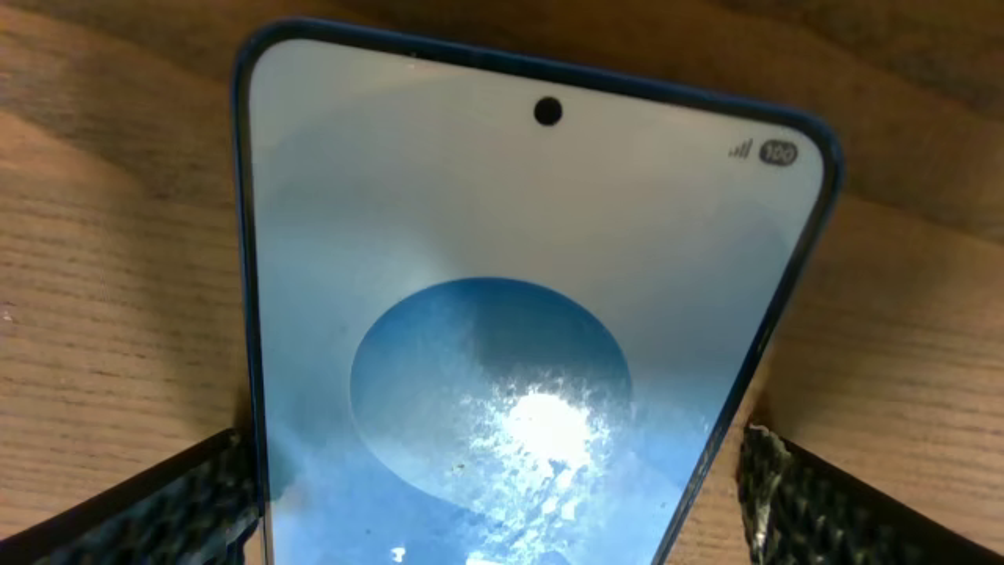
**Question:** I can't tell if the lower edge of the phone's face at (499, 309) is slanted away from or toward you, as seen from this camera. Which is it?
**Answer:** Away from me.

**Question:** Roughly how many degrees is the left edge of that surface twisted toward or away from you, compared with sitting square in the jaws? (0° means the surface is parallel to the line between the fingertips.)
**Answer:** 1° away from me.

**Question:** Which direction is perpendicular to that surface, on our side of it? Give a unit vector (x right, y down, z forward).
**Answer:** [-0.03, 0.43, -0.90]

